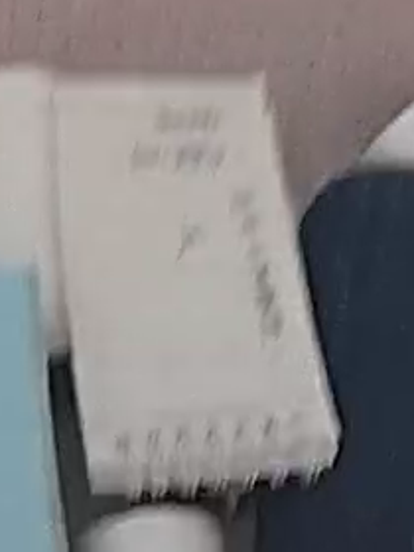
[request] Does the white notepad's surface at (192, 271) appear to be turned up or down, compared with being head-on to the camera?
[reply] Up
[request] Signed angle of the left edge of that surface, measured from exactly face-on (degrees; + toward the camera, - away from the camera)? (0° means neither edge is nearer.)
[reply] 6
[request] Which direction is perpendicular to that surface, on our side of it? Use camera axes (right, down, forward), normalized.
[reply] x=0.10, y=-0.56, z=-0.82
